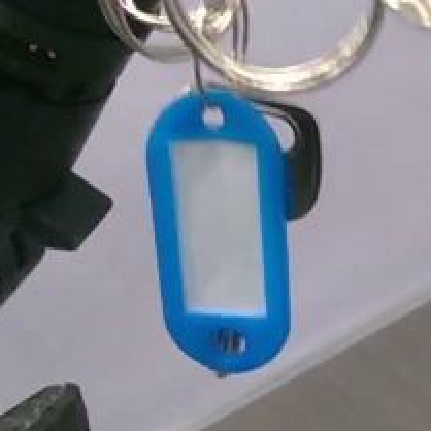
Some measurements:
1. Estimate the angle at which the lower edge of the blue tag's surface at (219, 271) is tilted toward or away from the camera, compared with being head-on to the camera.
28° away
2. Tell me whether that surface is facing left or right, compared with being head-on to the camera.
Left
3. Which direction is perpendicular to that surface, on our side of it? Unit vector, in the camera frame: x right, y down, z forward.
(-0.15, 0.42, -0.90)
